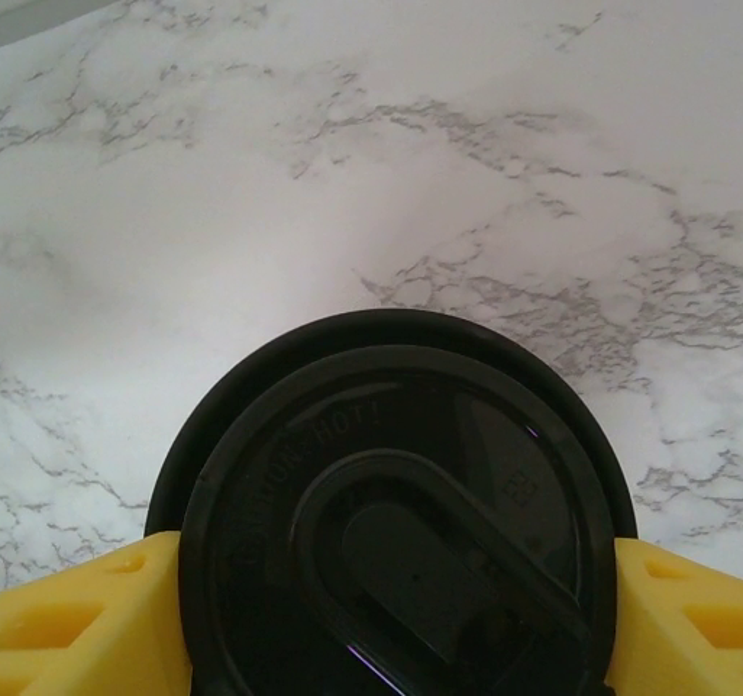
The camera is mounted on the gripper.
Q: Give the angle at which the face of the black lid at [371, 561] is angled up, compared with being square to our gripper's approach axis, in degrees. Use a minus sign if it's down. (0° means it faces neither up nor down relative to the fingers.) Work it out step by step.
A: Normal (right, down, forward): (0.01, -0.22, -0.98)
Fingers: (0.04, -0.41, 0.91)
Result: 37
